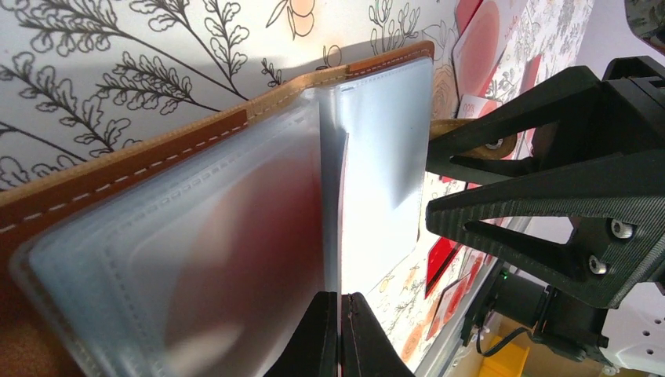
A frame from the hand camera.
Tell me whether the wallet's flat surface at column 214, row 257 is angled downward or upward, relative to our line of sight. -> down
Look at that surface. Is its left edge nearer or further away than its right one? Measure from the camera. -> nearer
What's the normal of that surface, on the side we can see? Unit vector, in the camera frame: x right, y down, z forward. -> [0.81, 0.19, -0.55]
